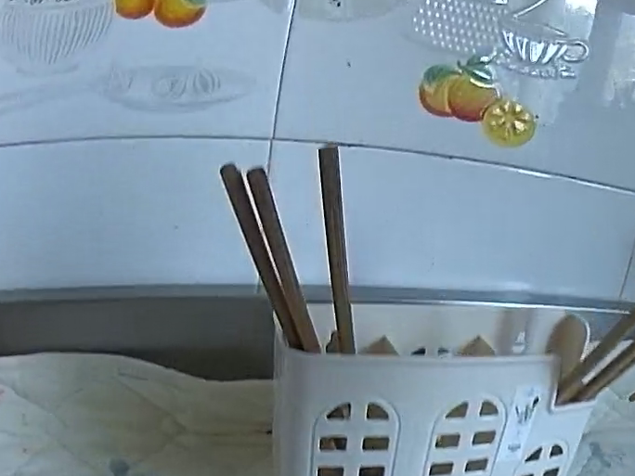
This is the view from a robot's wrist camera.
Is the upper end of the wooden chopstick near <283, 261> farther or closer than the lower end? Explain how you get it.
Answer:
Ends: upper <253, 167>; lower <314, 354>
Axis, lower to upper (right, down, forward): (-0.22, -0.79, -0.57)
Result: closer
